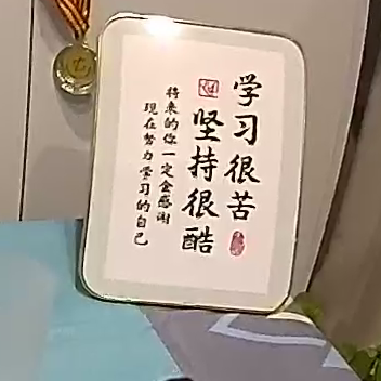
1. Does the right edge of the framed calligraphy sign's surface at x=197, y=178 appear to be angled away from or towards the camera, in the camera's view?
Away from the camera
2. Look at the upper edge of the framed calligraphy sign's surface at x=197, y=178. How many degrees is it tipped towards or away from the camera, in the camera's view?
Away from the camera by 2°
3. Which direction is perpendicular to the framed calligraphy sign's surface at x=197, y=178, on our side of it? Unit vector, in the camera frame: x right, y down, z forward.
(0.22, -0.01, -0.98)
